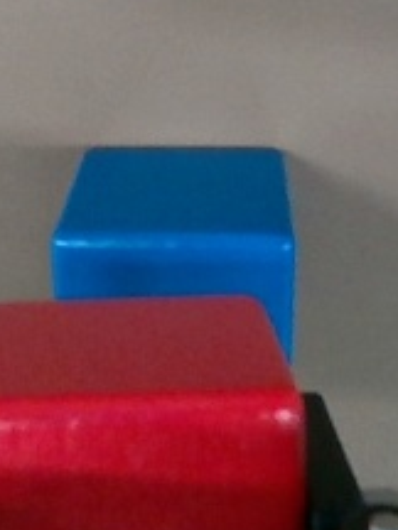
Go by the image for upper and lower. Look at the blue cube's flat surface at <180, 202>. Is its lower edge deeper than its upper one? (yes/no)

No

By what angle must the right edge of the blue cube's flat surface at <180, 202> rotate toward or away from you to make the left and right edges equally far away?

Turn it away from me by 2°

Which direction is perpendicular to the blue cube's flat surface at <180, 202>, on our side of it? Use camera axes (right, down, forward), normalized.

[-0.01, -0.86, -0.51]

